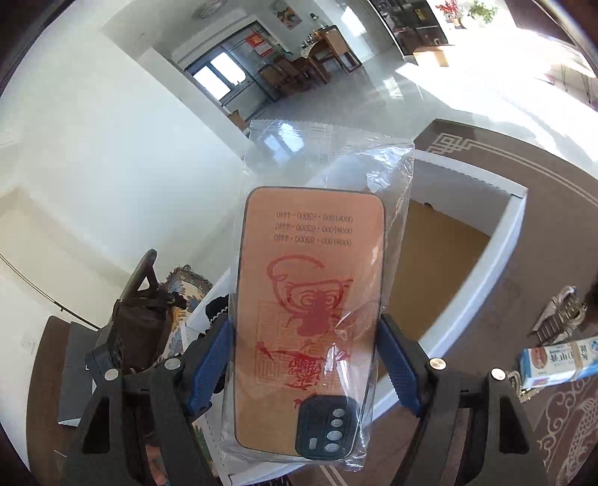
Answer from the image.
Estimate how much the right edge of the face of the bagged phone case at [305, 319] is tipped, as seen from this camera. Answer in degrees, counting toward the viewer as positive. 4
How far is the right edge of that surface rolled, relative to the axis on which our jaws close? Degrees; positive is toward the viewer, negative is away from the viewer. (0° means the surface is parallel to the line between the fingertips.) 4
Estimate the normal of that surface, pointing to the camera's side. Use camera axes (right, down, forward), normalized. [-0.09, -0.21, -0.97]
